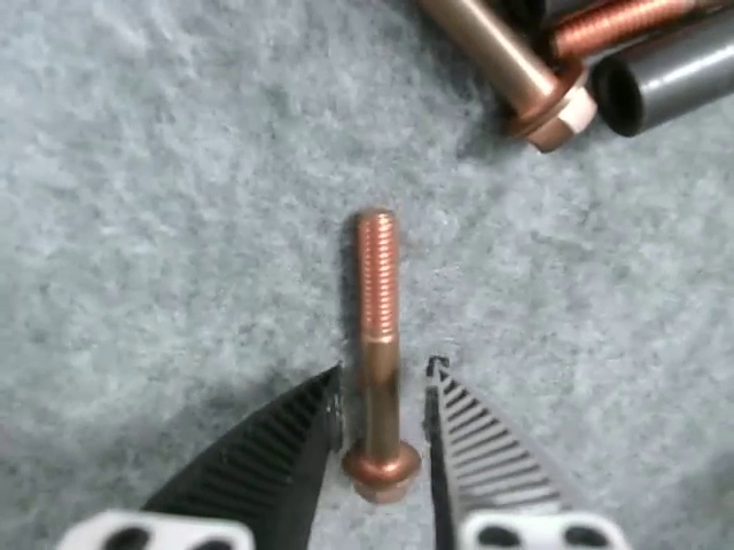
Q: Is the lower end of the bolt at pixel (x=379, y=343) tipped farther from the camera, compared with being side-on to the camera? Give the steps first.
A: Ends: lower (x=382, y=487); upper (x=377, y=210)
Axis, upper to lower (right, down, forward): [0.02, 0.96, 0.27]
Result: yes
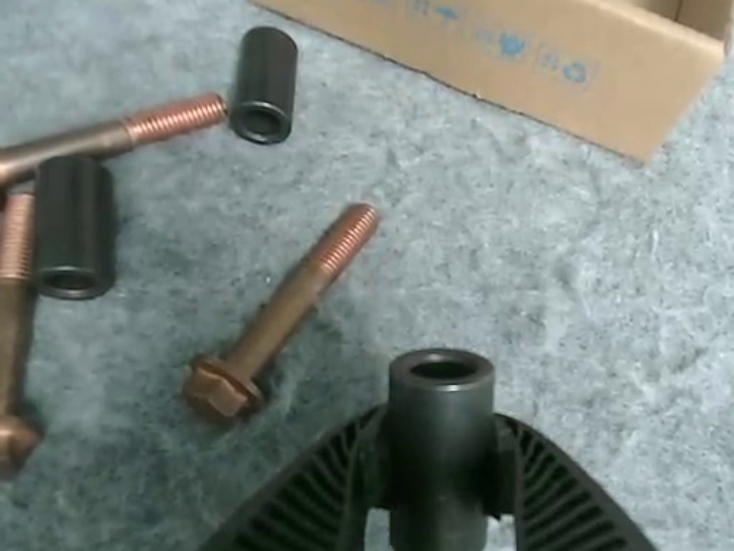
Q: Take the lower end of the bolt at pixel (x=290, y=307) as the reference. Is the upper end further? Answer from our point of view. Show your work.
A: Ends: upper (x=370, y=205); lower (x=203, y=417)
Axis, lower to upper (right, down, forward): [0.49, -0.68, 0.54]
Result: yes
